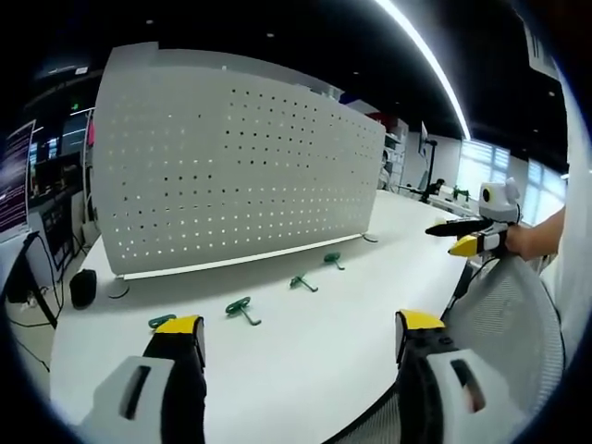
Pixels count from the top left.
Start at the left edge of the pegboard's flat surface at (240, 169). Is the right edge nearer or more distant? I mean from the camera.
more distant

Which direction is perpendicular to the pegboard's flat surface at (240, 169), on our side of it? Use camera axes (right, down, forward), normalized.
x=0.56, y=0.34, z=-0.76

